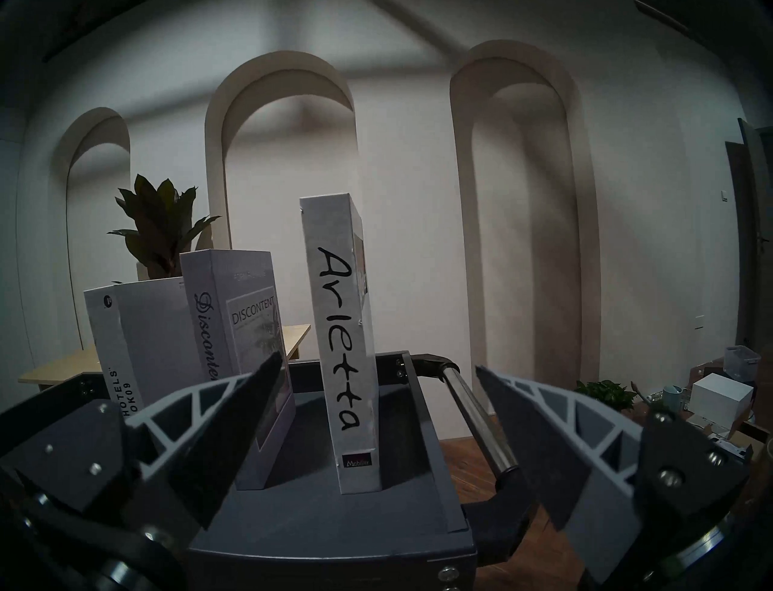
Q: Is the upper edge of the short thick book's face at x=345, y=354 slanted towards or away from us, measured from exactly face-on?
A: Towards
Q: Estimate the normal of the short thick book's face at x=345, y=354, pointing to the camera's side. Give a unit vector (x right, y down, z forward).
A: (0.10, 0.13, -0.99)
